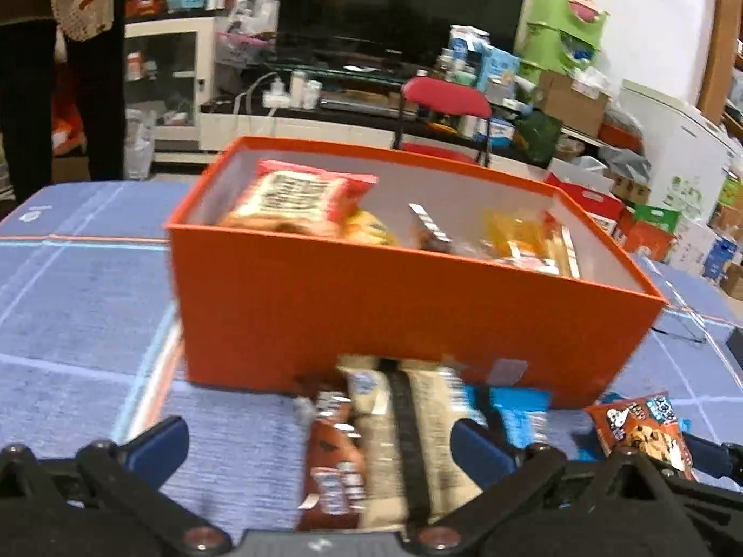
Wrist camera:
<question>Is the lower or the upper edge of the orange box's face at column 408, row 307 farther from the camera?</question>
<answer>The lower edge.</answer>
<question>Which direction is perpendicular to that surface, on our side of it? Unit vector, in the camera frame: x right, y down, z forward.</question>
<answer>[0.07, 0.57, -0.82]</answer>
